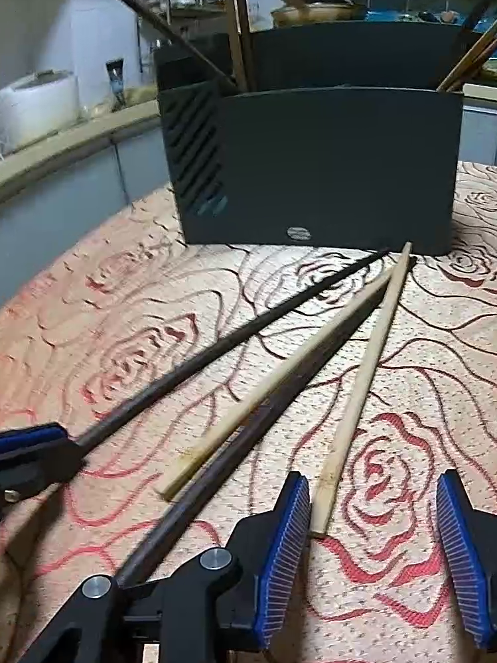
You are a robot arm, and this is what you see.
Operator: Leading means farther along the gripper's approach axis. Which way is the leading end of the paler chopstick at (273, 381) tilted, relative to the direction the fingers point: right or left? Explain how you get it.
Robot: Ends: right (394, 273); left (158, 494)
Axis, left to right (right, down, forward): x=0.68, y=-0.53, z=0.50
Fingers: x=0.29, y=-0.13, z=0.95
Result: Right
